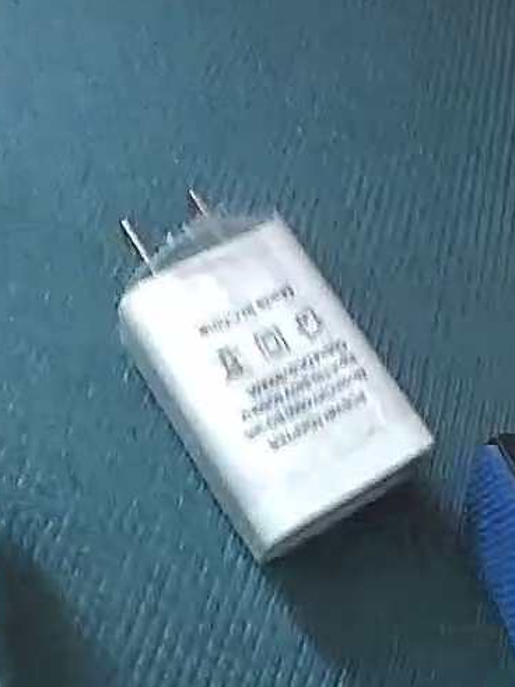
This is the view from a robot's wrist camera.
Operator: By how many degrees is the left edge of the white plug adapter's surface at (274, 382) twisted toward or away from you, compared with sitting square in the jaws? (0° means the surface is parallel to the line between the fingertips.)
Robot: toward by 2 degrees
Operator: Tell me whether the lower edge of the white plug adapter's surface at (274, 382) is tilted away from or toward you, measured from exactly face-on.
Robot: toward
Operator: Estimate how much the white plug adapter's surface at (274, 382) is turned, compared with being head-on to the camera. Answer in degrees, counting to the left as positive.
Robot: -5
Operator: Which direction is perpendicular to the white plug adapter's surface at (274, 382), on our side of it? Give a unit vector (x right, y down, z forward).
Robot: (0.07, -0.40, -0.91)
